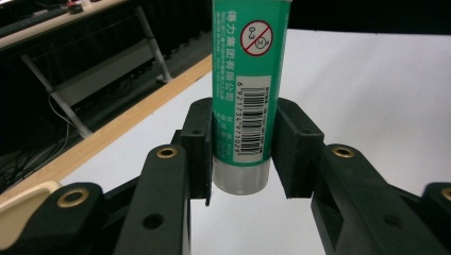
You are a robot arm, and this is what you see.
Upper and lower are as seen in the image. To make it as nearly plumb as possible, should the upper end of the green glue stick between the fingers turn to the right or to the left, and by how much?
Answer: turn it 14° left
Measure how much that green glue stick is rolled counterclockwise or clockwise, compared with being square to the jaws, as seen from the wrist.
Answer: 0°
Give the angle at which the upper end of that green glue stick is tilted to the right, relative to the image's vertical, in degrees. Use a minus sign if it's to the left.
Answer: 2
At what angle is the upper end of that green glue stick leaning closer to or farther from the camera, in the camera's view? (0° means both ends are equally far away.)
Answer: 23° closer
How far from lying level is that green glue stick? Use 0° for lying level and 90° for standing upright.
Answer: 71°
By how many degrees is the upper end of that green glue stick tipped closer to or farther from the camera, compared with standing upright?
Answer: 14° farther
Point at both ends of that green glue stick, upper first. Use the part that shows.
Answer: (247, 0) and (239, 194)
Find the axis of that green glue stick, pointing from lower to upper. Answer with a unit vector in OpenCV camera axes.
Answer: x=0.00, y=-0.90, z=-0.44
